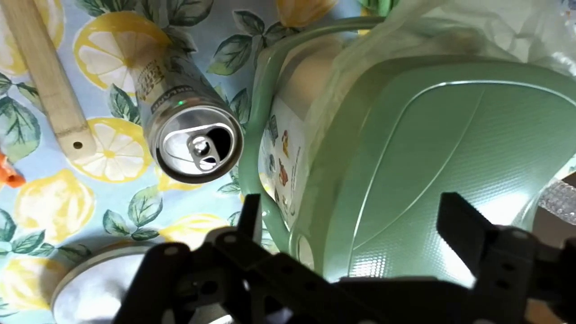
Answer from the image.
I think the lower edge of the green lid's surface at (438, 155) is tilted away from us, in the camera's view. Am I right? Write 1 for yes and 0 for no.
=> 1
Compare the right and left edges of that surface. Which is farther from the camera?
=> right
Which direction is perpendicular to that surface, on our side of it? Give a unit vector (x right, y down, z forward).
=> x=0.26, y=0.43, z=-0.87
